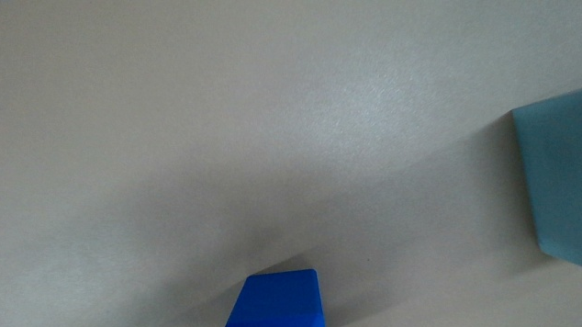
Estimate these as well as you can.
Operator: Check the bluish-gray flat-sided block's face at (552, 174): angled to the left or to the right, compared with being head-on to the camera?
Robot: Left.
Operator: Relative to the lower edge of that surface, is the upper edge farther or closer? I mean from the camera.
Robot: Closer.
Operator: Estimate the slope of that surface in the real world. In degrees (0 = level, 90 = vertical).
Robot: 87 degrees.
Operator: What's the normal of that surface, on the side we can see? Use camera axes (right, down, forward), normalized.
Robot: (-0.96, 0.26, 0.08)
